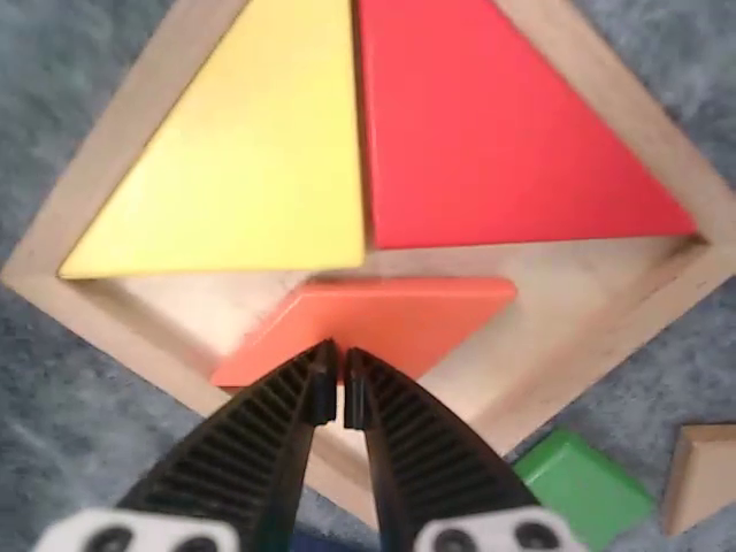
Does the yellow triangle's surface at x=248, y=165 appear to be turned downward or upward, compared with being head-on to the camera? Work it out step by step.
Normal (right, down, forward): [-0.03, 0.34, -0.94]
Result: Down
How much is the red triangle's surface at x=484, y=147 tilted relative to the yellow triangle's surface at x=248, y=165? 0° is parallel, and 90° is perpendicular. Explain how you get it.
Normal (right, down, forward): [0.00, 0.35, -0.93]
Other normal: [-0.03, 0.34, -0.94]
Result: 2°
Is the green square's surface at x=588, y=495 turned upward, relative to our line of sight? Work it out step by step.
Normal (right, down, forward): [-0.03, 0.37, -0.93]
Result: Nope
